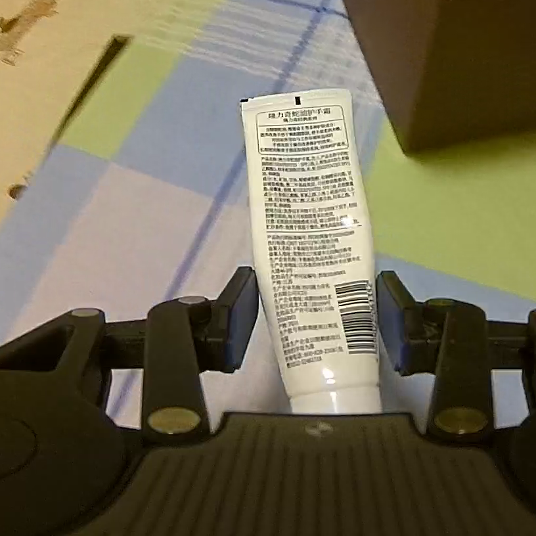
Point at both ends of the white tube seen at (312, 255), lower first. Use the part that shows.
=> (337, 418) and (290, 92)
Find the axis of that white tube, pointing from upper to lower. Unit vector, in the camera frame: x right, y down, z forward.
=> [0.11, 0.98, -0.18]
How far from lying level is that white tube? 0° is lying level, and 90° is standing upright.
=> 11 degrees
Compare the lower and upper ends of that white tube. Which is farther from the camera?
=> the upper end
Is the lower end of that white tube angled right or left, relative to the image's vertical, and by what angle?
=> 8 degrees right
